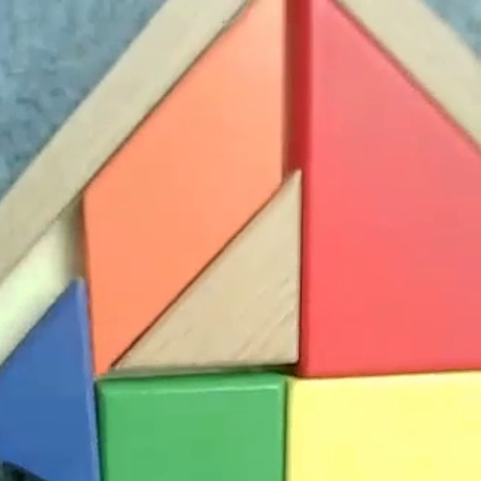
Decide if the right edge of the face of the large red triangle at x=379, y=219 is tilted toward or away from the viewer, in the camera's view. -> Away
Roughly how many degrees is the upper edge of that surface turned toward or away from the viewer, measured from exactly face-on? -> 1 degree toward
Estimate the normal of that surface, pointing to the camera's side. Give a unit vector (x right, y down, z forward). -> x=0.29, y=0.04, z=-0.96
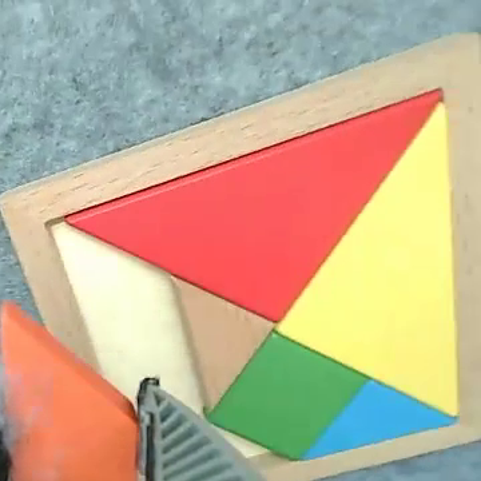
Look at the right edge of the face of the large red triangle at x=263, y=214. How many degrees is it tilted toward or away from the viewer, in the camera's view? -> 17 degrees away
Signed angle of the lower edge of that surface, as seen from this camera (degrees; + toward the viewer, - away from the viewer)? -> -16
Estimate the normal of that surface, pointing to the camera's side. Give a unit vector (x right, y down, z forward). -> x=0.25, y=0.30, z=-0.92
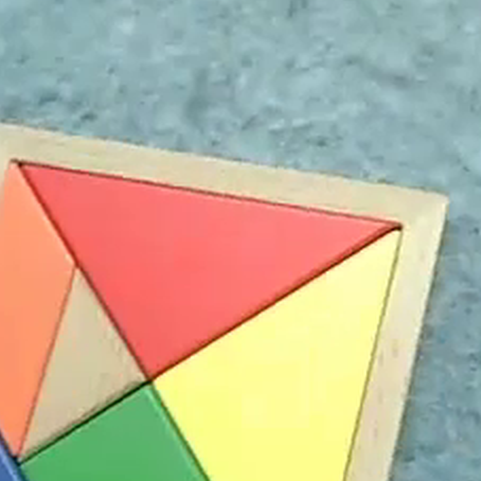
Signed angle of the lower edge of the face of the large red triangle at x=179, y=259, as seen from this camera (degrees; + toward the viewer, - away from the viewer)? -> 24
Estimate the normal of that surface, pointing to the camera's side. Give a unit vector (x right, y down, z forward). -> x=-0.16, y=-0.42, z=-0.89
